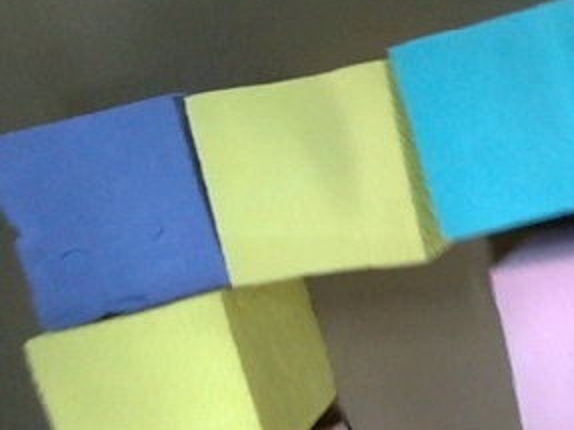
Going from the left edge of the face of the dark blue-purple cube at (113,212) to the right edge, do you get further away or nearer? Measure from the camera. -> nearer
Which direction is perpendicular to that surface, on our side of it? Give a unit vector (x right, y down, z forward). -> (-0.37, 0.21, -0.91)
